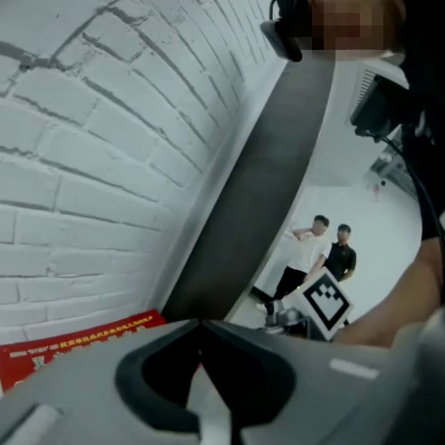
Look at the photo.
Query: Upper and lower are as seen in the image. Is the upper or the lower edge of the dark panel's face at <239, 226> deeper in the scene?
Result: Upper
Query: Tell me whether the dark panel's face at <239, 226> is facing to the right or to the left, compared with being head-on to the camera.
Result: Left
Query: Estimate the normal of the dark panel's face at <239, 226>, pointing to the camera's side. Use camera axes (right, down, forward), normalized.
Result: (-0.33, -0.22, -0.92)
